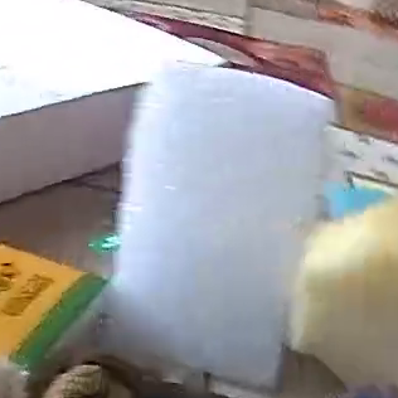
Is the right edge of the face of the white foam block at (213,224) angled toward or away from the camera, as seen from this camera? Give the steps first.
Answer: Normal (right, down, forward): x=-0.17, y=0.21, z=-0.96
Result: toward
